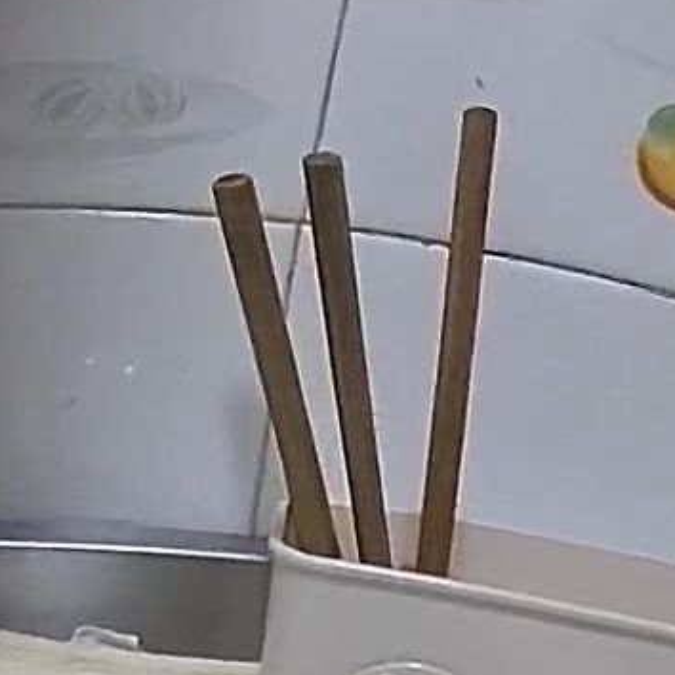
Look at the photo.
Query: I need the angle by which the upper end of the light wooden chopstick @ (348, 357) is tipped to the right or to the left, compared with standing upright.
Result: left by 16°
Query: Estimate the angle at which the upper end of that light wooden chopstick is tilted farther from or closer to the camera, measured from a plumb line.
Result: closer by 22°
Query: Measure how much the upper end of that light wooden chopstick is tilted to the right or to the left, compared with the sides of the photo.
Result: left by 8°
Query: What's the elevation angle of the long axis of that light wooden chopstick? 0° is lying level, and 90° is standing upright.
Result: 64°
